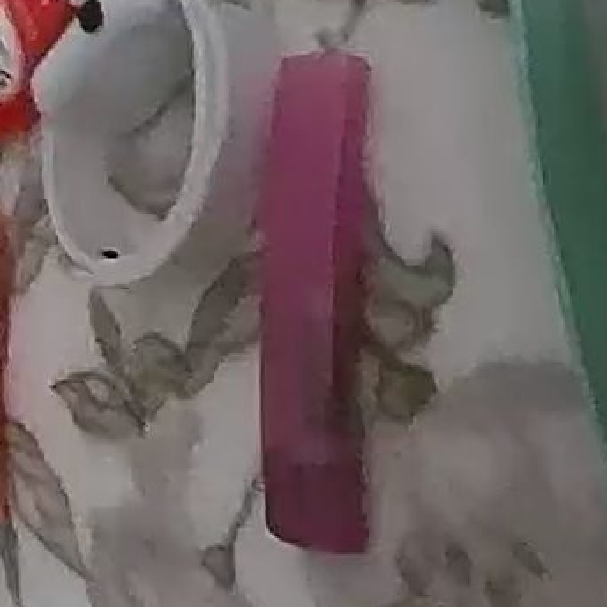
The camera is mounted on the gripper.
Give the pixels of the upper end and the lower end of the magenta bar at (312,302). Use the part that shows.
(329,50) and (323,554)
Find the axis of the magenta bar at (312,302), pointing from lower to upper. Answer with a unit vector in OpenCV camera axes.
x=0.05, y=-1.00, z=0.05
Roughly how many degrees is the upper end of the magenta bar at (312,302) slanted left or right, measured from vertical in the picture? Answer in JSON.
{"direction": "right", "degrees": 1}
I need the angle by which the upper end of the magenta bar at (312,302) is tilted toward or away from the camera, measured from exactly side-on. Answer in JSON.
{"direction": "away", "degrees": 3}
